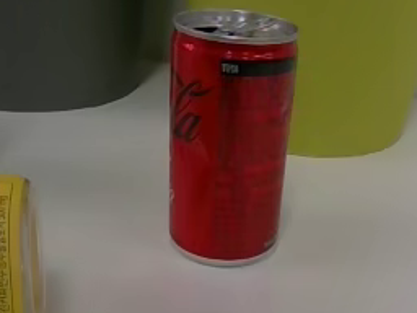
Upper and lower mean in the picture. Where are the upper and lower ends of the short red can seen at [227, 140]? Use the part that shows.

[227, 10] and [228, 263]

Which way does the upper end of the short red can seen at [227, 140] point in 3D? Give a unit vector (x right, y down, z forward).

x=-0.01, y=-0.90, z=-0.43

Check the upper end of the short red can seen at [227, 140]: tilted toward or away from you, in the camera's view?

Toward.

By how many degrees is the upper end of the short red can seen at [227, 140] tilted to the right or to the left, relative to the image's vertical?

0 deg.

